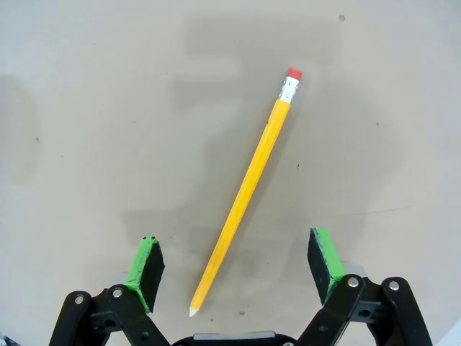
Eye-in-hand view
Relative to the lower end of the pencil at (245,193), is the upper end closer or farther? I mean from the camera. closer
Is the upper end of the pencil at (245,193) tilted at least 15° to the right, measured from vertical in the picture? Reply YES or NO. YES
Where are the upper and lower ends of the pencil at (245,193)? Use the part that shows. (297,69) and (190,316)
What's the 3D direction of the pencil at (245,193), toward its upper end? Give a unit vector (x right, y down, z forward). x=0.35, y=-0.88, z=-0.34
